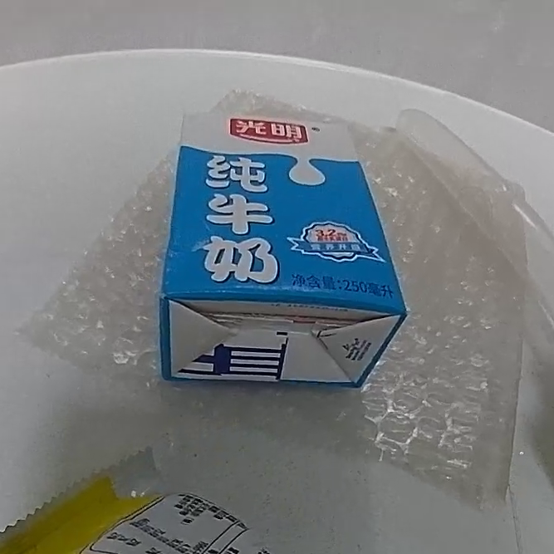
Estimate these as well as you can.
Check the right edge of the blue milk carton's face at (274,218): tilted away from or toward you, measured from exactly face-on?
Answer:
Away
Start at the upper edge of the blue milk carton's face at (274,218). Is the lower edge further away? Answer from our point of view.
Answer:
No
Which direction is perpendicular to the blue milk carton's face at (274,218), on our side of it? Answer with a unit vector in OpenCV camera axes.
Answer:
(0.15, -0.71, -0.69)
